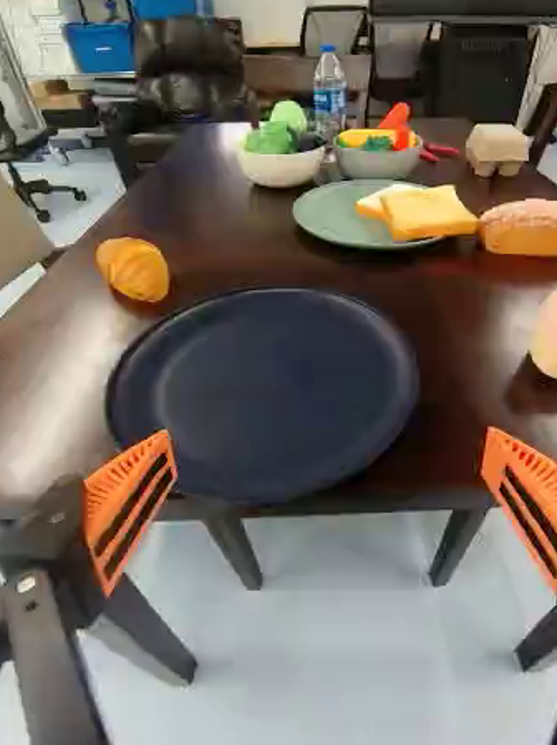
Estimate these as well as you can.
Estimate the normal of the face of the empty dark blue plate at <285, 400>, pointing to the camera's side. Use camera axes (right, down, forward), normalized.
(-0.12, -0.74, -0.67)

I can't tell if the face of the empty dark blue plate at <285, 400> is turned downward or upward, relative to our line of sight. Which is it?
Upward

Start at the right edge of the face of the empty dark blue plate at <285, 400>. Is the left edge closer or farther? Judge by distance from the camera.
Farther

